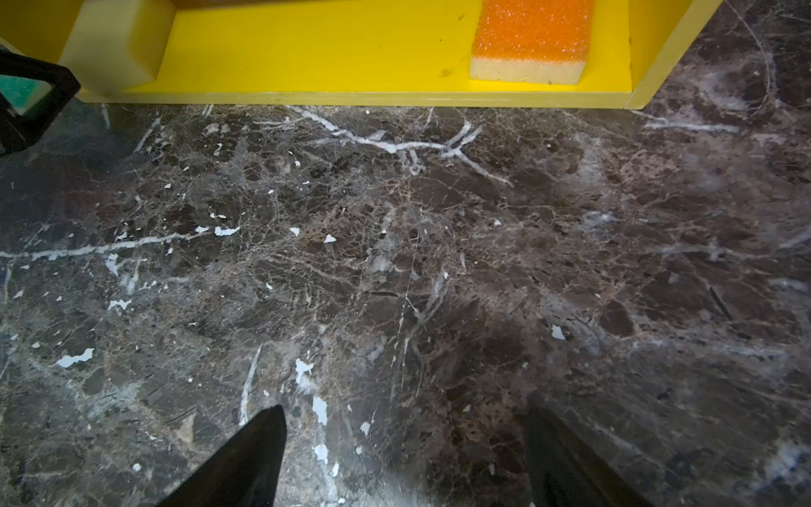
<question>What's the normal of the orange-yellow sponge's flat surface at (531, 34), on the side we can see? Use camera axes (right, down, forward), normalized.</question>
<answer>(-0.15, -0.30, -0.94)</answer>
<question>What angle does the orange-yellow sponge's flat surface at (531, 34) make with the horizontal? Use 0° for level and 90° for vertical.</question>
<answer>3 deg</answer>
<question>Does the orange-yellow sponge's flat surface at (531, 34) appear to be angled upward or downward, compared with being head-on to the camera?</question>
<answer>upward</answer>
